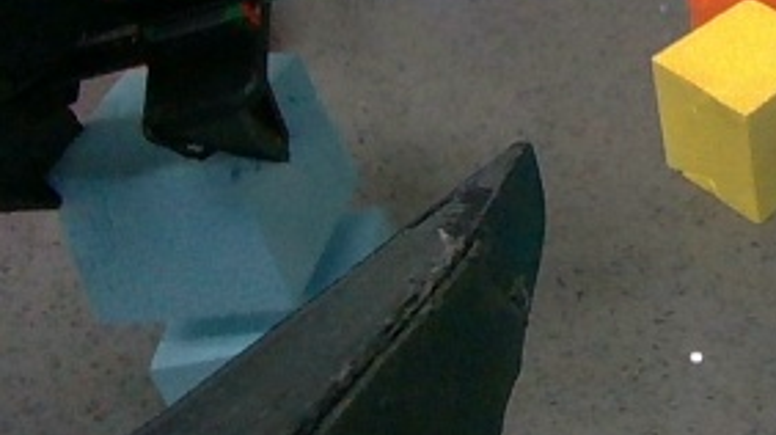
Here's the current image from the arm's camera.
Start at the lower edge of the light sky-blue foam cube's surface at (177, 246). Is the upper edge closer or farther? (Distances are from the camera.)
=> closer
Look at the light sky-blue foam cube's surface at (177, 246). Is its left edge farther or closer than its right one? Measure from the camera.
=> farther
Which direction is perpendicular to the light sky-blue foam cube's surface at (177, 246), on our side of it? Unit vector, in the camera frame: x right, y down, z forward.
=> (-0.26, 0.67, -0.69)
